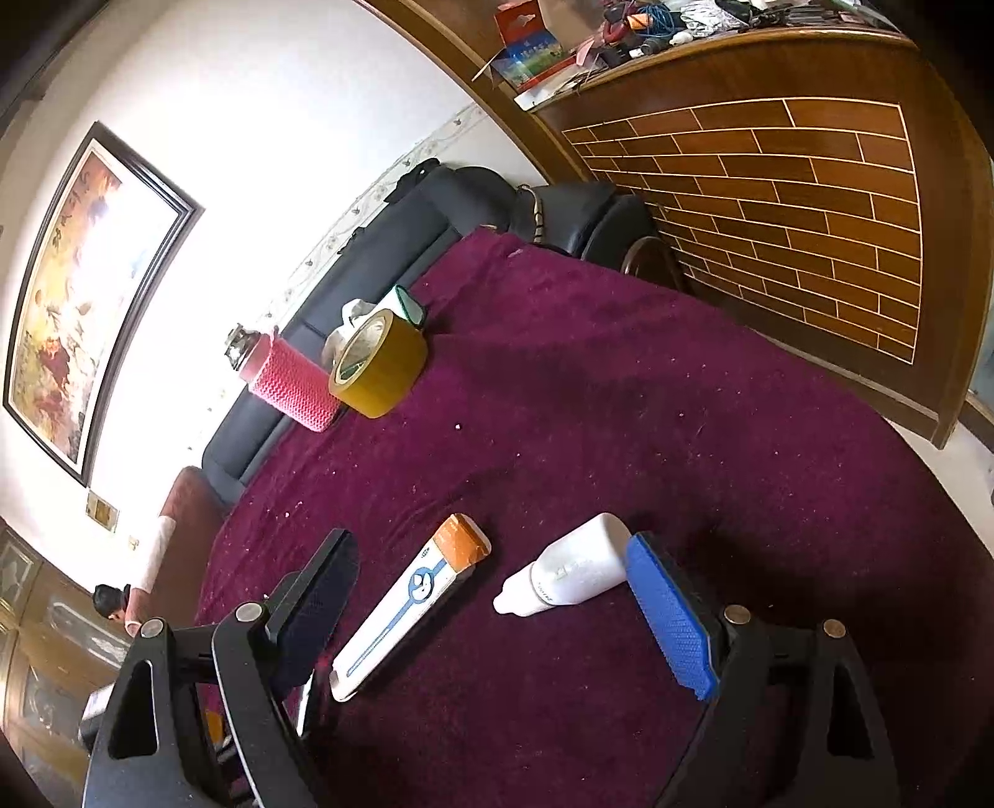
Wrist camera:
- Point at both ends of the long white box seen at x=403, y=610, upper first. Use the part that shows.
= x=476, y=522 and x=328, y=695
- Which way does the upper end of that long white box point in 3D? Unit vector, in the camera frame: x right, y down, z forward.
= x=0.61, y=-0.79, z=0.05
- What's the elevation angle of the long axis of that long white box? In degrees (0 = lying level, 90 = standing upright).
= 0 deg
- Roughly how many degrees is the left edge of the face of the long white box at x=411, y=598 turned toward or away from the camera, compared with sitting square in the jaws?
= away by 34 deg
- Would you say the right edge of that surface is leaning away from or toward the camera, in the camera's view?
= toward
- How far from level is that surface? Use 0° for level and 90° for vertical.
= 11 deg
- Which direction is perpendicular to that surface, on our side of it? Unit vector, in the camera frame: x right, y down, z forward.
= x=-0.55, y=-0.45, z=-0.71
